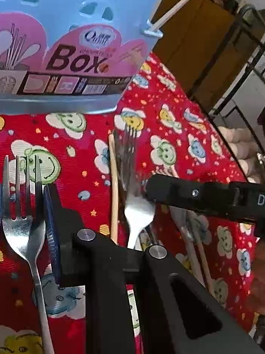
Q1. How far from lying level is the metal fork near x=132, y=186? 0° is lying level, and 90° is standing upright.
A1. 4°

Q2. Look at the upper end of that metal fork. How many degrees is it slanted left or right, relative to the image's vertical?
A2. 10° left

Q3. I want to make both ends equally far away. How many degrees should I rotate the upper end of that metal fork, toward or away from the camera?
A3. Turn it 33° toward the camera

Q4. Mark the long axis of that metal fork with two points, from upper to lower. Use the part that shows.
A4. x=119, y=127 and x=141, y=247

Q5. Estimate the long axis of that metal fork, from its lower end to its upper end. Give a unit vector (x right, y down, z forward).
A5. [-0.18, -0.82, 0.54]

